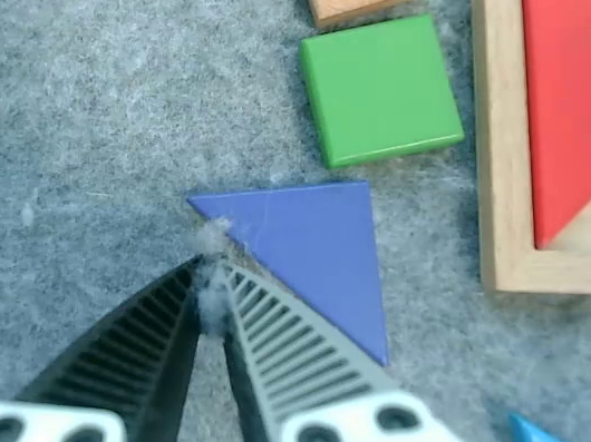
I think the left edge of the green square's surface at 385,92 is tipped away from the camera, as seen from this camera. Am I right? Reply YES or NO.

NO

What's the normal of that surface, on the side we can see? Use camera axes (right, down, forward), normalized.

x=0.08, y=-0.07, z=-0.99

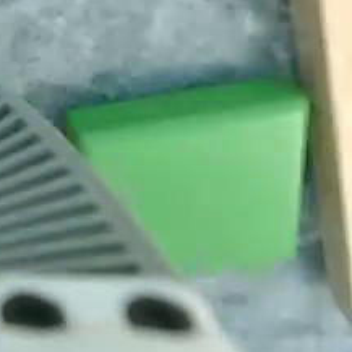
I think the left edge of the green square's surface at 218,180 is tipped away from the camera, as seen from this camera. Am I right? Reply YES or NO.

NO

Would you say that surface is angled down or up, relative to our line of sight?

down

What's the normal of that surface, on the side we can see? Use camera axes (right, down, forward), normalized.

x=0.38, y=0.64, z=-0.67

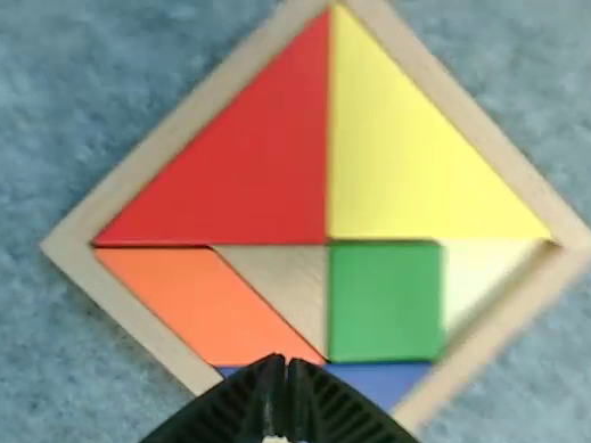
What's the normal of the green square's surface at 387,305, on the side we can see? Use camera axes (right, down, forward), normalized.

x=0.03, y=-0.01, z=-1.00

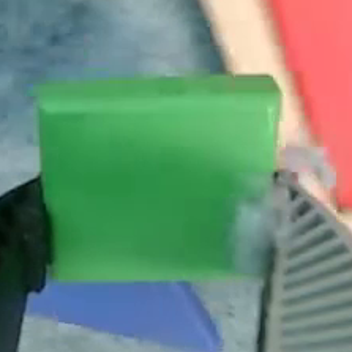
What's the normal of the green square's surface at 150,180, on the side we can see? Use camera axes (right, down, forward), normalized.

x=0.06, y=0.47, z=-0.88

